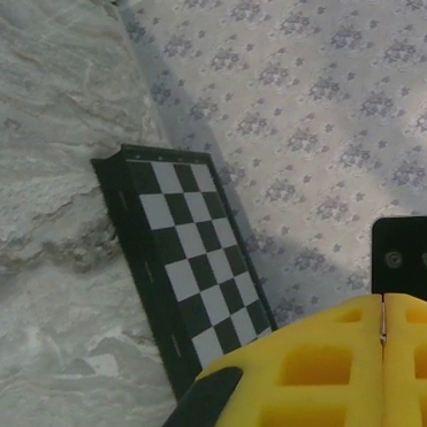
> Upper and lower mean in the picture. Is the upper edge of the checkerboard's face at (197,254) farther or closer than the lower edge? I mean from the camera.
Farther.
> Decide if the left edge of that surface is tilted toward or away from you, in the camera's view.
Toward.
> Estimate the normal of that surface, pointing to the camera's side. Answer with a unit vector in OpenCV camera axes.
[0.79, -0.38, -0.48]
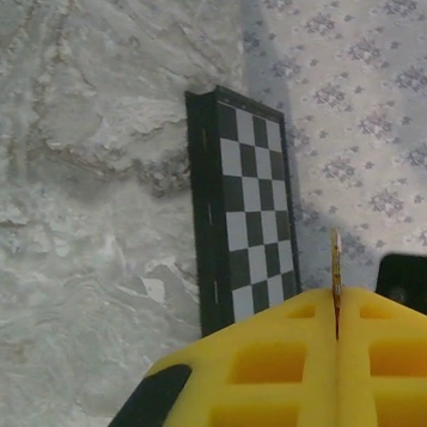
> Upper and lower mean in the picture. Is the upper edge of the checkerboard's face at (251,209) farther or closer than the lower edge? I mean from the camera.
Farther.
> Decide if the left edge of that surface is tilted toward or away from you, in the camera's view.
Toward.
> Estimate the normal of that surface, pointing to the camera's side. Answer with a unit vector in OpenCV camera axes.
[0.84, -0.10, -0.53]
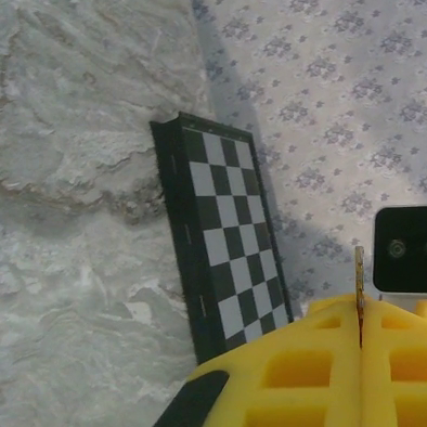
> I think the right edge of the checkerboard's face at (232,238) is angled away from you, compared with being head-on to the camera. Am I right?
Yes.
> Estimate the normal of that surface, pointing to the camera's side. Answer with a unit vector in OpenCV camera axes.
[0.83, -0.22, -0.52]
